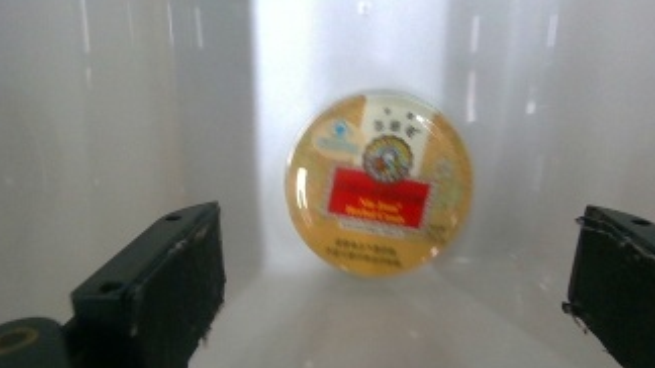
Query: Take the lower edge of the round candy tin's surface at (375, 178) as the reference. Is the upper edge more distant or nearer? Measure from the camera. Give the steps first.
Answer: Normal (right, down, forward): (-0.01, 0.20, -0.98)
Result: Nearer
